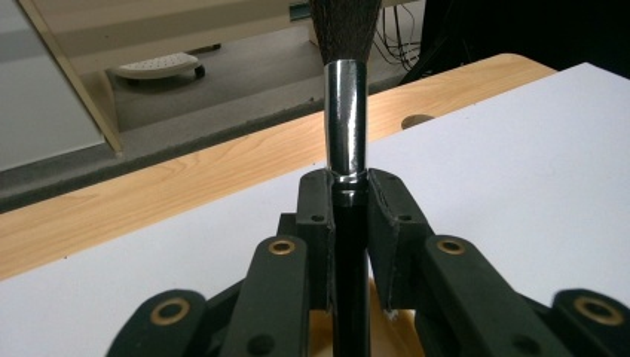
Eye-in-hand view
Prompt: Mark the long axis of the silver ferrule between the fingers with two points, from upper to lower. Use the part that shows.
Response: 344,59 and 349,206

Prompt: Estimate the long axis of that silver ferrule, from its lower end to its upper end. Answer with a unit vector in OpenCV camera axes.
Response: [-0.04, -1.00, -0.01]

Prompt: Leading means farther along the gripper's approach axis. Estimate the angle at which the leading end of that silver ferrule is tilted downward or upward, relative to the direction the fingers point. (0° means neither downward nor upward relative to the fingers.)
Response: Upward by 73°.

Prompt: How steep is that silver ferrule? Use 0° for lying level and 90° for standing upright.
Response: 45°.

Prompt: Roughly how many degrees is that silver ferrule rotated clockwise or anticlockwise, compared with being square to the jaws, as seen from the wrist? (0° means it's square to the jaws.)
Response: Anticlockwise by 2°.

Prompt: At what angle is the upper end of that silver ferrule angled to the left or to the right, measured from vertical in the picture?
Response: To the left by 2°.

